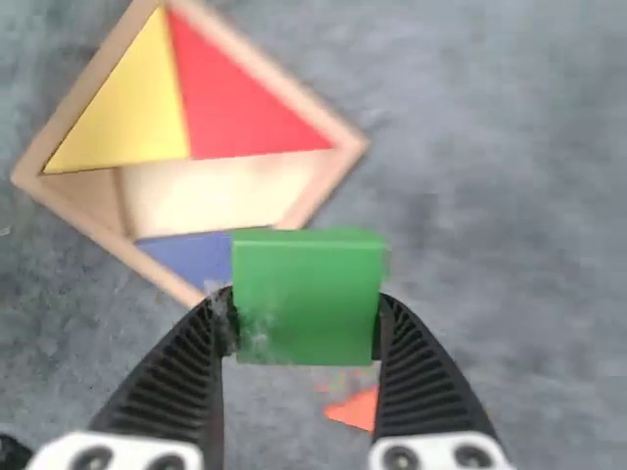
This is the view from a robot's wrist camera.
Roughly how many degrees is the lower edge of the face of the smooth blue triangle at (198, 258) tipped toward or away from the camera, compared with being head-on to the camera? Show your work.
Normal (right, down, forward): (0.08, 0.16, -0.98)
Result: 12° away from the camera
